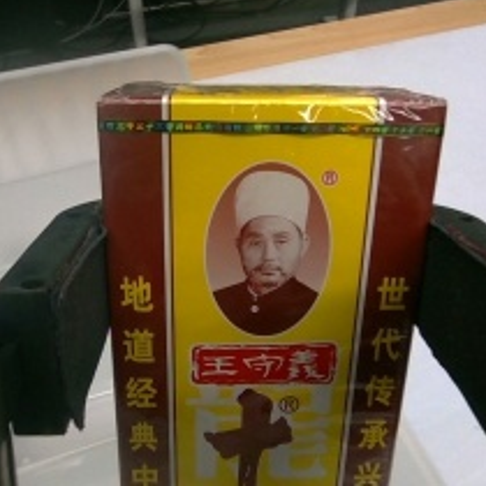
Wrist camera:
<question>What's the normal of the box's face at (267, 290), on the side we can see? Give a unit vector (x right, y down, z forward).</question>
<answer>x=0.05, y=0.31, z=-0.95</answer>
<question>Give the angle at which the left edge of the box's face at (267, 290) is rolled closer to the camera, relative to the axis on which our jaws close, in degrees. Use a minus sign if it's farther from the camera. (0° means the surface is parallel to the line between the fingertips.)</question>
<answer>0</answer>
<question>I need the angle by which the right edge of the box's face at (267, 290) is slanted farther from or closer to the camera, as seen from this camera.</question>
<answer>6° farther.</answer>
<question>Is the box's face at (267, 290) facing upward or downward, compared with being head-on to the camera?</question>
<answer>Down.</answer>
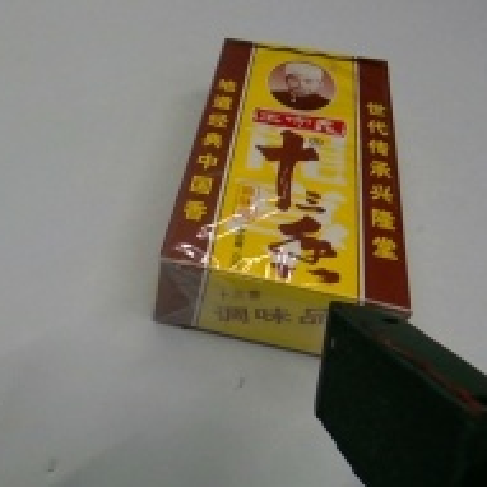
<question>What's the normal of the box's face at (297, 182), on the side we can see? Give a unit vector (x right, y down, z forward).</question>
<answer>x=0.19, y=-0.71, z=-0.68</answer>
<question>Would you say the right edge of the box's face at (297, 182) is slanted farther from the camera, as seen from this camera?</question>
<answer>Yes.</answer>
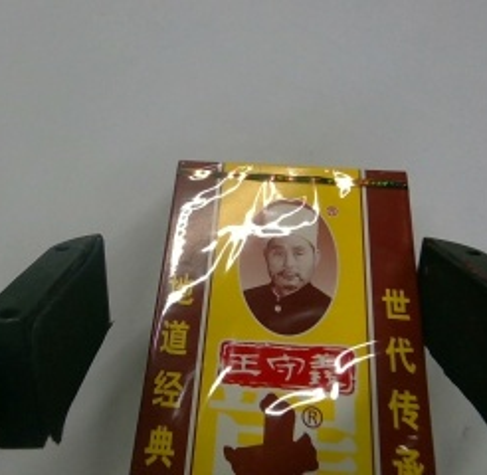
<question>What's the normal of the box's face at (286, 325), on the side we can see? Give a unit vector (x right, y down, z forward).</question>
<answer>x=0.00, y=-0.41, z=-0.91</answer>
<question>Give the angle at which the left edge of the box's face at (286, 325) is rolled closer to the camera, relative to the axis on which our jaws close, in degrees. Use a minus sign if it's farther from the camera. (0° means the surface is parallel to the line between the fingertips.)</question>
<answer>-3</answer>
